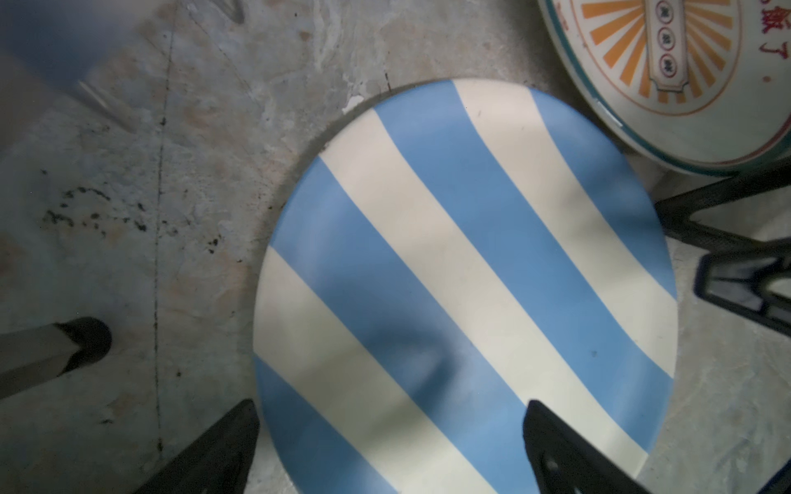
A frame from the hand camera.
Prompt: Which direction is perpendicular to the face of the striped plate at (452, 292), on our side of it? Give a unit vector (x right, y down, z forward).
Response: x=0.22, y=-0.02, z=-0.98

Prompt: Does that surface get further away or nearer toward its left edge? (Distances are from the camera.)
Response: Nearer

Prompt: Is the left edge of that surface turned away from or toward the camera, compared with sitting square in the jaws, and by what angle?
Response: 11° toward

